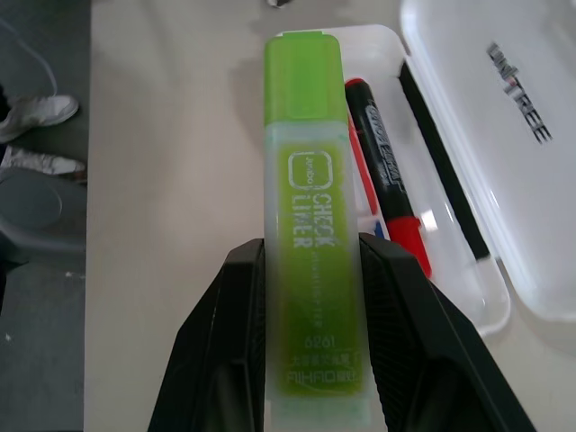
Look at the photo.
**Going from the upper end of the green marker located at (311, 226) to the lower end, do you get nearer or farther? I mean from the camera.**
nearer

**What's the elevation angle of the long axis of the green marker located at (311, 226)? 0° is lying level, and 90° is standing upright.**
8 degrees

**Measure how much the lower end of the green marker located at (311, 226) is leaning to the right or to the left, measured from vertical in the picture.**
to the right by 2 degrees

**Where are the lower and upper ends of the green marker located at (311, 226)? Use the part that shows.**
(319, 426) and (302, 32)

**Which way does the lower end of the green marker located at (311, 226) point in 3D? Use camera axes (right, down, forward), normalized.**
x=0.02, y=0.96, z=-0.27

